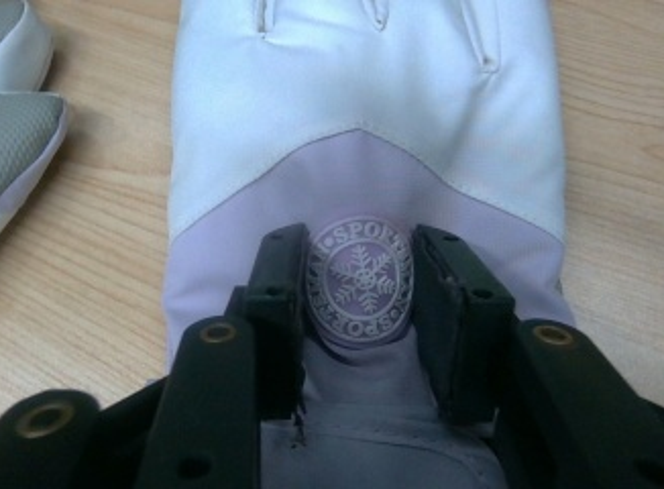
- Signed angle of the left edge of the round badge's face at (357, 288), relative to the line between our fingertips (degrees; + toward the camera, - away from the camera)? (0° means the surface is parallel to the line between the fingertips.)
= -2
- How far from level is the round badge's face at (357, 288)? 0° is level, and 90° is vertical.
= 10 deg
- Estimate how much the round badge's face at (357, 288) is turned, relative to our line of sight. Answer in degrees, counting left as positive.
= -4
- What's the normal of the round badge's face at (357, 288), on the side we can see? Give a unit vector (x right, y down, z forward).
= (0.01, -0.19, -0.98)
